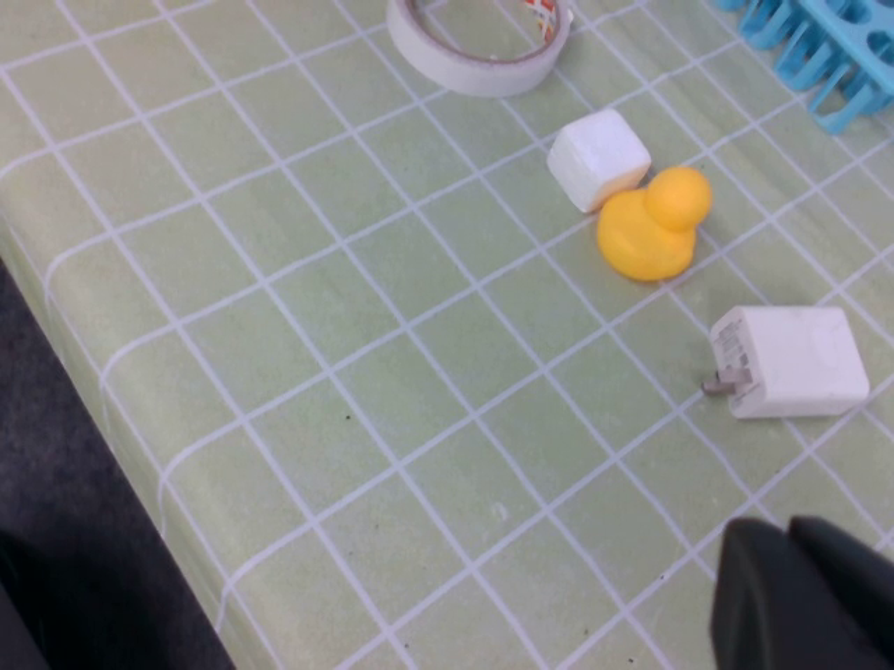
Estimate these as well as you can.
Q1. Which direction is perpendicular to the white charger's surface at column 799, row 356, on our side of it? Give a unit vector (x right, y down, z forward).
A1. [0.25, -0.43, -0.87]

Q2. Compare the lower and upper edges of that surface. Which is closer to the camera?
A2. Lower.

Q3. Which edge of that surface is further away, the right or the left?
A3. Right.

